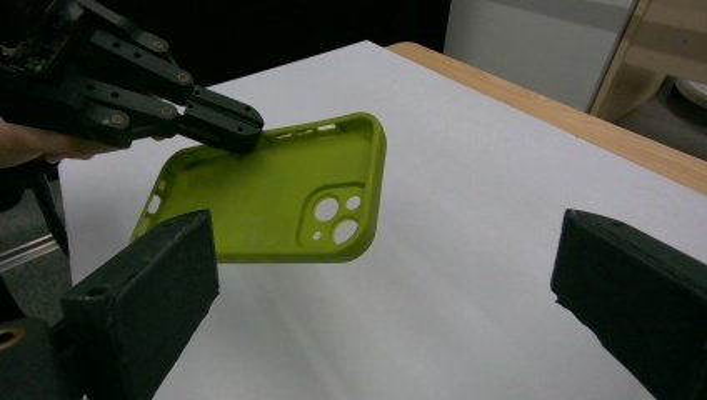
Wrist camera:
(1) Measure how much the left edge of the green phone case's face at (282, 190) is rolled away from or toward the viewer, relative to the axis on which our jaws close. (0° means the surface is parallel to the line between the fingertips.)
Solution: Away by 25 degrees.
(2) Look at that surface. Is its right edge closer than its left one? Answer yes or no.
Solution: Yes.
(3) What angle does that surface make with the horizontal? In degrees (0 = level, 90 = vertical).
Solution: 27 degrees.
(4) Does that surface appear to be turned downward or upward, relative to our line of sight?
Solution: Up.
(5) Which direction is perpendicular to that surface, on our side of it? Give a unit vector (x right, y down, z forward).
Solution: [-0.41, -0.47, -0.78]
